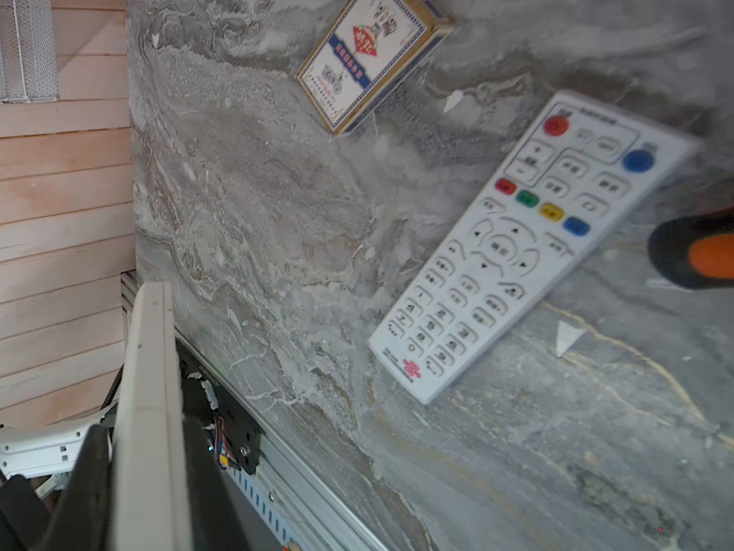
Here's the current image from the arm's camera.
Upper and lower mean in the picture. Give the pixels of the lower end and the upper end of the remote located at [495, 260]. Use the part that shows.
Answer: [396, 382] and [622, 105]
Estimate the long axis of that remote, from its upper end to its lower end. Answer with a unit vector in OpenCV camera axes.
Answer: (-0.43, 0.74, 0.51)
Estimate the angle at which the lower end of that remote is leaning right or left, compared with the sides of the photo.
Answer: 39° left
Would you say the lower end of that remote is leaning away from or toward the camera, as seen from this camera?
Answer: away
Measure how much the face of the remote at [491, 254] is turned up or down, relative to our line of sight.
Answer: 12° down
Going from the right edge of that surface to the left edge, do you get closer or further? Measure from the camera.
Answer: further
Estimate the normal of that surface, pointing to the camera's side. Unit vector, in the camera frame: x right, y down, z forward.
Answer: (-0.57, 0.22, -0.79)
